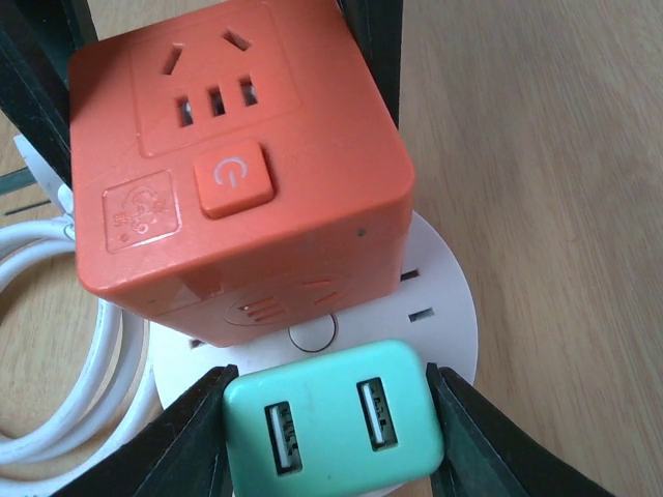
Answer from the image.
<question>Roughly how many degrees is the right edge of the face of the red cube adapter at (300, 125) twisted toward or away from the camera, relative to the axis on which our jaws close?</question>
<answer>Toward by 5°.</answer>
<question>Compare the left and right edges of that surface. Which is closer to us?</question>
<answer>Right.</answer>
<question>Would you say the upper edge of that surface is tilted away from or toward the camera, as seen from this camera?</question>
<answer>Away.</answer>
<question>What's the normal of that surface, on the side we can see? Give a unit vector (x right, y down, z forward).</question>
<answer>[-0.10, -0.37, -0.92]</answer>
